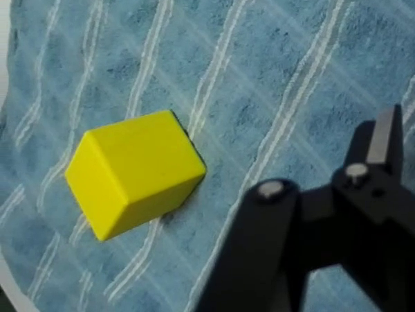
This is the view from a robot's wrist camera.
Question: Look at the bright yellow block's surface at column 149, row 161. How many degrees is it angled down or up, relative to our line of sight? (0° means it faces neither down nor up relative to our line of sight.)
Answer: 29 degrees up

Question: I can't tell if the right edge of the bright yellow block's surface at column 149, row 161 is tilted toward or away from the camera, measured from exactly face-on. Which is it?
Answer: Away

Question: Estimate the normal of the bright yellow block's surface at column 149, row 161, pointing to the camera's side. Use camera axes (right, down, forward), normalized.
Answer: [0.34, -0.48, -0.81]

